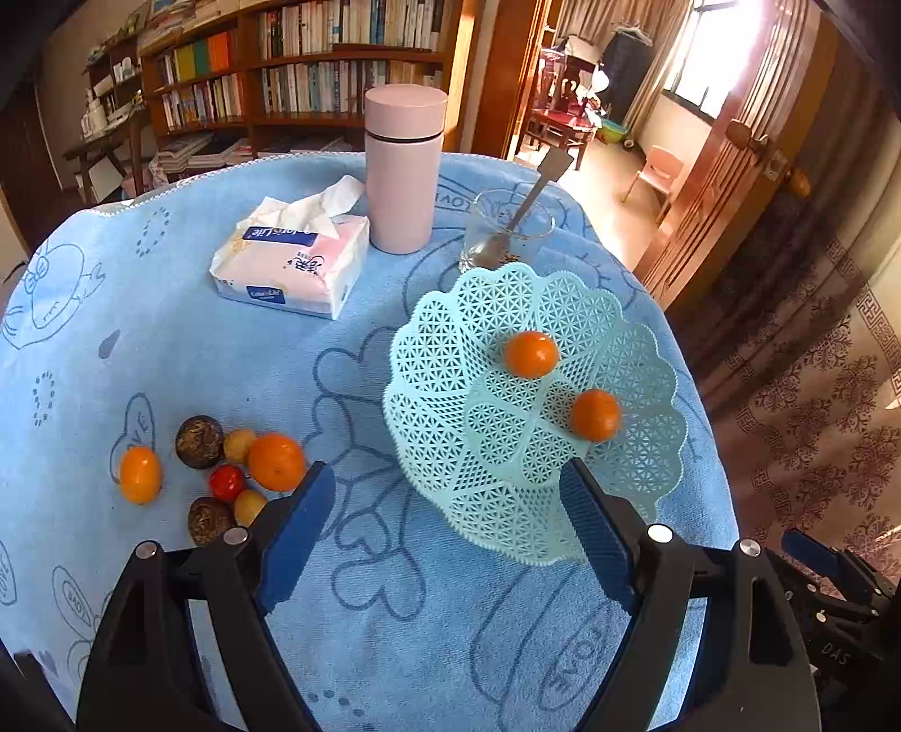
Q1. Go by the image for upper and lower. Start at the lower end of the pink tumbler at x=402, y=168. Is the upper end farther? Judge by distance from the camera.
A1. no

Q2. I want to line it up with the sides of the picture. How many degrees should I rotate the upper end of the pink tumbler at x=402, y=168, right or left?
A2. turn it left by 1°

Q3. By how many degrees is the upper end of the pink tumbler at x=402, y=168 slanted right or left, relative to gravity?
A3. left by 2°

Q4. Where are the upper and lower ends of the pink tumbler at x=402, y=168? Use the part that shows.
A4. x=405, y=84 and x=402, y=253

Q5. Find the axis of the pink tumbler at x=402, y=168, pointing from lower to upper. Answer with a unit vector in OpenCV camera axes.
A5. [0.11, -0.43, -0.90]

